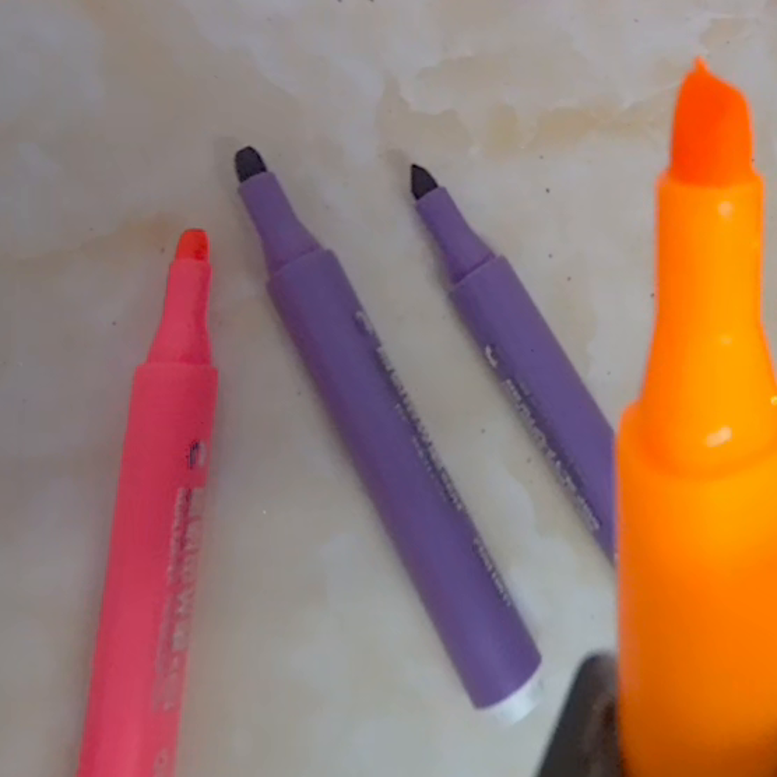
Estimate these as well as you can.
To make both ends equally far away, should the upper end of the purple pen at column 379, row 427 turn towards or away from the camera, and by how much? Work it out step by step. Ends: upper column 240, row 149; lower column 522, row 714
Axis, lower to upper (right, down, forward): (-0.48, -0.88, 0.06)
Result: turn it 2° towards the camera
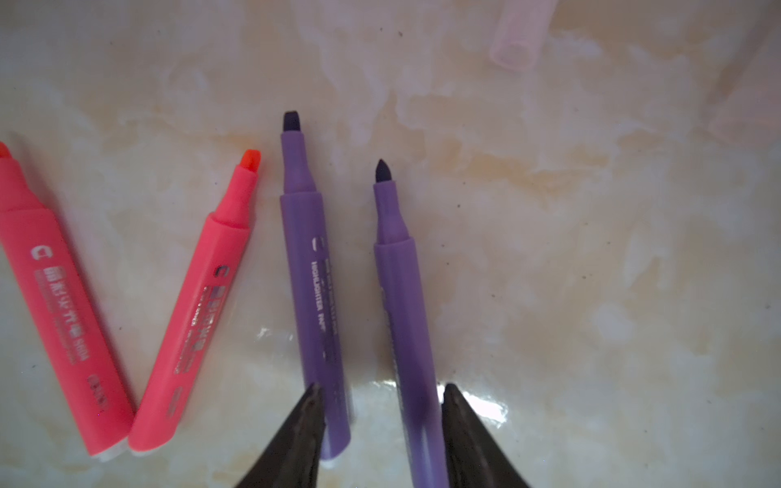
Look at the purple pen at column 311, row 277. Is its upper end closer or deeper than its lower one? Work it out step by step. Ends: upper column 287, row 111; lower column 336, row 456
Axis, lower to upper (right, down, forward): (-0.12, -0.99, -0.10)
Result: closer
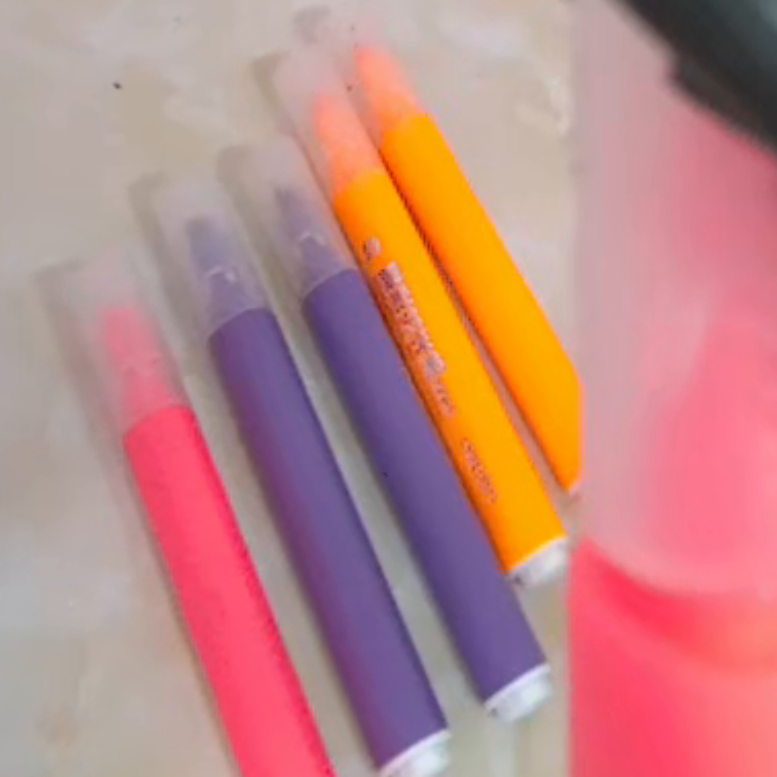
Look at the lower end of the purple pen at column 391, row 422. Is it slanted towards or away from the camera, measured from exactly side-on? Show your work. Ends: lower column 527, row 714; upper column 259, row 139
Axis, upper to lower (right, down, forward): (0.43, 0.84, -0.33)
Result: towards the camera
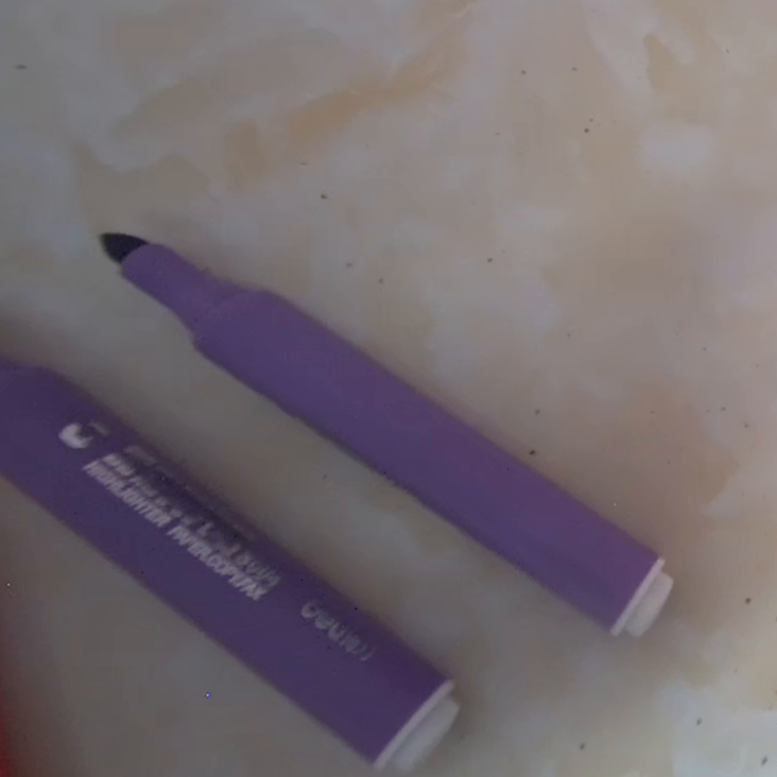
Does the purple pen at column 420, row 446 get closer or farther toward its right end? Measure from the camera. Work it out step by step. Ends: right column 660, row 610; left column 110, row 232
Axis, left to right (right, down, forward): (0.72, 0.60, -0.36)
Result: closer
